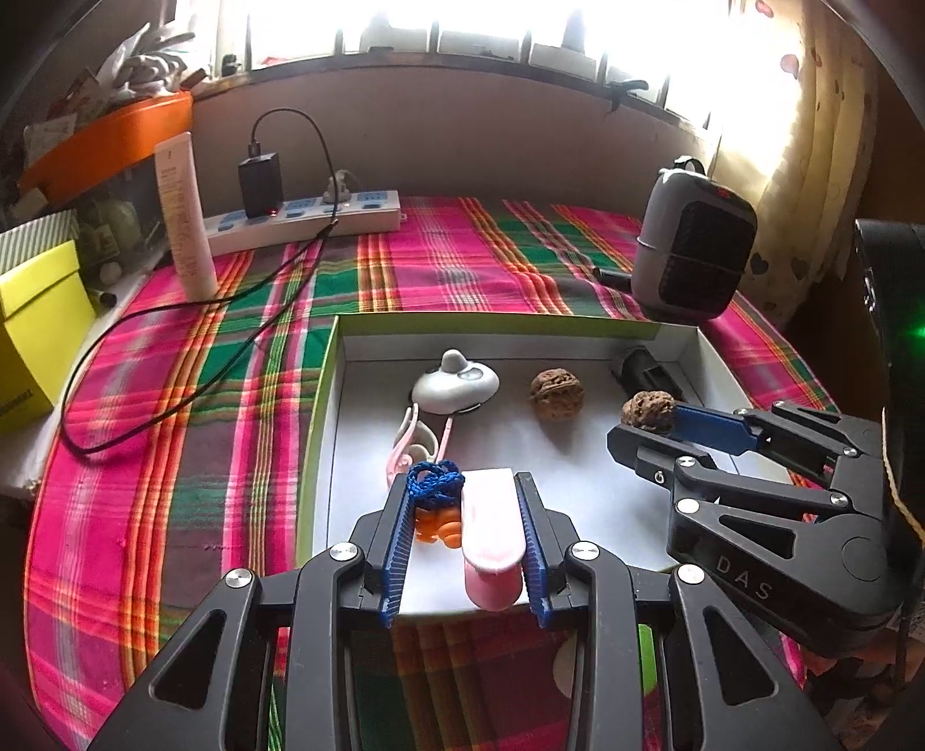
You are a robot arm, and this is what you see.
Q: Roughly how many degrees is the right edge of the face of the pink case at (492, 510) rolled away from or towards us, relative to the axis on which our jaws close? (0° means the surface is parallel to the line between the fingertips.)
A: towards by 2 deg
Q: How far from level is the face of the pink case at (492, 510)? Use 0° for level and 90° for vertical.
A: 15 deg
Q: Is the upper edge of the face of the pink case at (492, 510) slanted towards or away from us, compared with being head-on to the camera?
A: away
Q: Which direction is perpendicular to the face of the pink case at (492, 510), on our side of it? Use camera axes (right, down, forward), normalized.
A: x=-0.02, y=-0.85, z=-0.53
